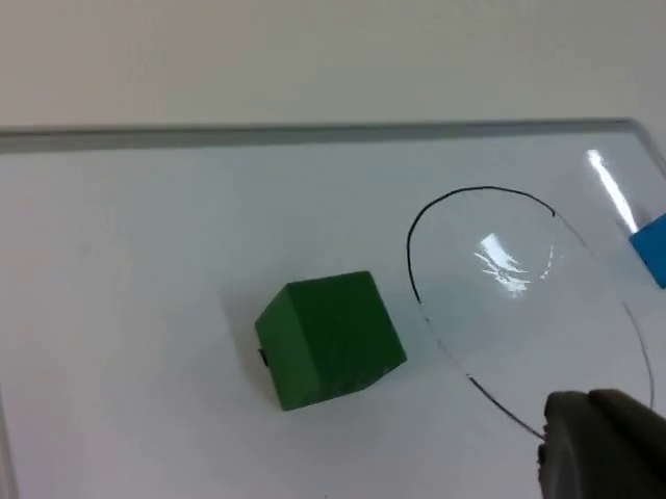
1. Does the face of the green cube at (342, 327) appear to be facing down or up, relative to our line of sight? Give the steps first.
Normal (right, down, forward): (0.39, -0.49, -0.78)
Result: up
